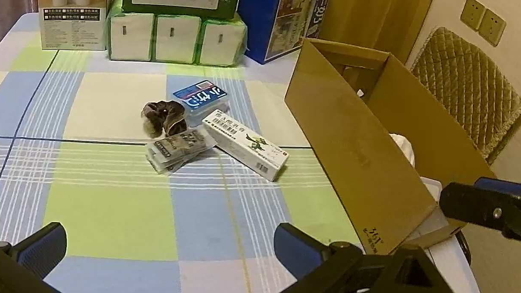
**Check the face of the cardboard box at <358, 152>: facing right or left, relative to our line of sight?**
left

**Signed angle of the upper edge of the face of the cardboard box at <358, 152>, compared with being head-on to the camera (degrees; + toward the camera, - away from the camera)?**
5

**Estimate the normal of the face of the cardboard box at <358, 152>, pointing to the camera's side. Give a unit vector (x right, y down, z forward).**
(-0.91, 0.05, -0.40)

